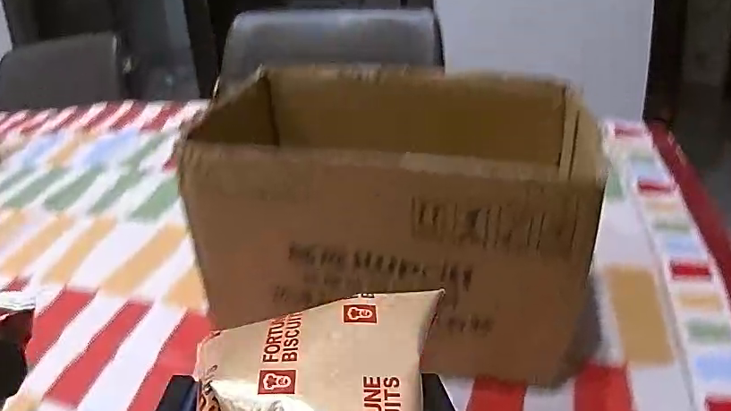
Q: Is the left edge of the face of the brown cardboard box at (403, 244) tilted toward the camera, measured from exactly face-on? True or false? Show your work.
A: Normal (right, down, forward): x=-0.25, y=0.53, z=-0.81
Result: False.
